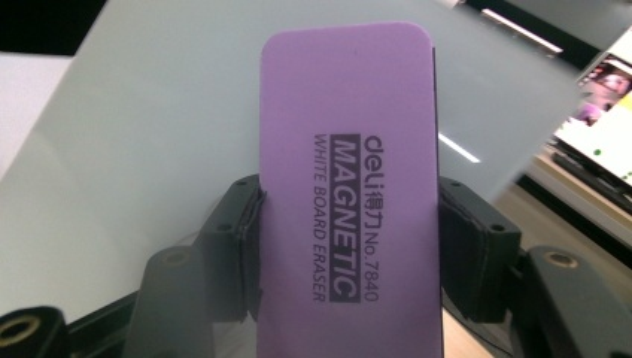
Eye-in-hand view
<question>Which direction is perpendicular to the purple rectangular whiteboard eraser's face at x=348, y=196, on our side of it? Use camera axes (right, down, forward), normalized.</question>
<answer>x=-0.17, y=-0.04, z=-0.98</answer>
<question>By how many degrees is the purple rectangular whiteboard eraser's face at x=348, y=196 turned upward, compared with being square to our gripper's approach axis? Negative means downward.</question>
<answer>20</answer>
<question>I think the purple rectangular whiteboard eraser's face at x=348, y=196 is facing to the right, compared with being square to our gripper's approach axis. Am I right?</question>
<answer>no</answer>
